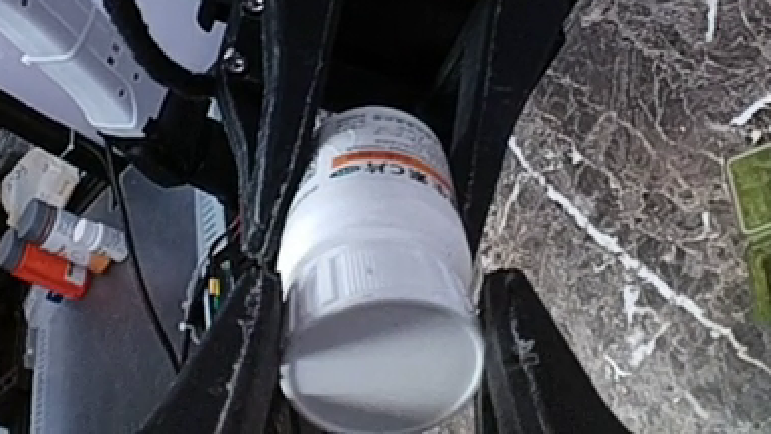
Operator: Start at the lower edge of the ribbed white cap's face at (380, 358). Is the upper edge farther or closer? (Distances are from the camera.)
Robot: closer
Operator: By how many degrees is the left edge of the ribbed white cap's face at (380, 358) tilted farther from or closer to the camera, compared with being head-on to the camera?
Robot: 4 degrees closer
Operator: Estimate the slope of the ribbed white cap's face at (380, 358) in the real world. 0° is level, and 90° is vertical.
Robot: 64 degrees
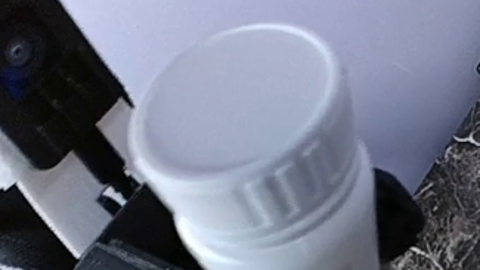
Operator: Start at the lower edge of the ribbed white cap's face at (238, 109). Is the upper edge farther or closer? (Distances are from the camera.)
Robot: farther
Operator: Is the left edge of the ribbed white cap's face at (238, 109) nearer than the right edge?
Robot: nope
